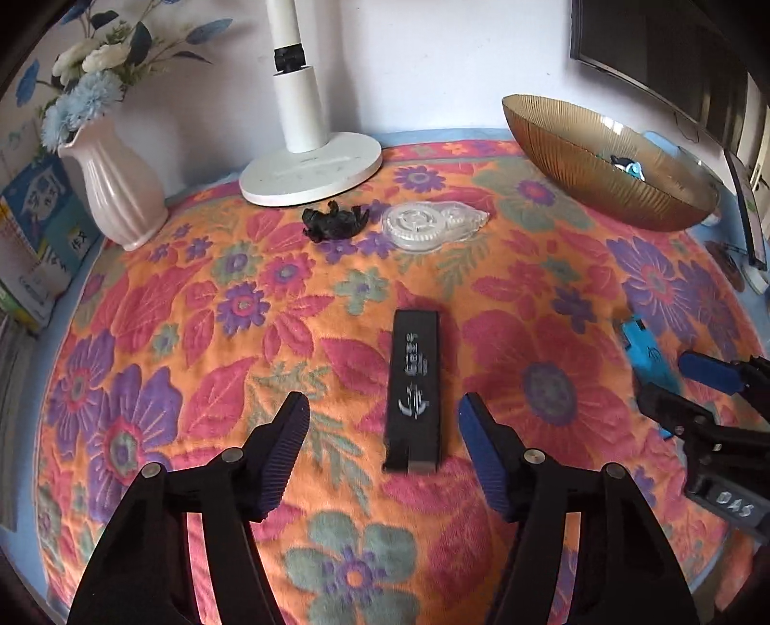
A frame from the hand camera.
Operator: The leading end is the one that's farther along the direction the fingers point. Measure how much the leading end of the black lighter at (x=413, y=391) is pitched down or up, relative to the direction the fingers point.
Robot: up by 39 deg
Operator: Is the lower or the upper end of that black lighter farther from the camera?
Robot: the upper end
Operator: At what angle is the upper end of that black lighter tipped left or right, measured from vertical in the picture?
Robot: right by 1 deg
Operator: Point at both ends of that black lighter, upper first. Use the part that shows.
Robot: (x=414, y=309) and (x=411, y=473)
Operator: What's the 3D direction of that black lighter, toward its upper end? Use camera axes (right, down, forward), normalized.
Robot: x=0.06, y=-0.80, z=0.60
